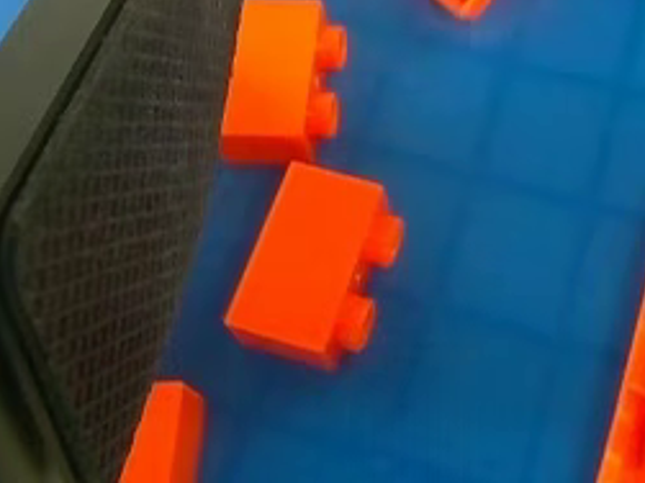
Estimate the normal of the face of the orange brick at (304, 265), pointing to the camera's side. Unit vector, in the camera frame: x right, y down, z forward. (-0.13, -0.29, -0.95)
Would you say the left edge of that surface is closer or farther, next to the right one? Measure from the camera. Farther.
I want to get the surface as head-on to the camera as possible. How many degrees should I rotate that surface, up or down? Turn it down by 16 degrees.
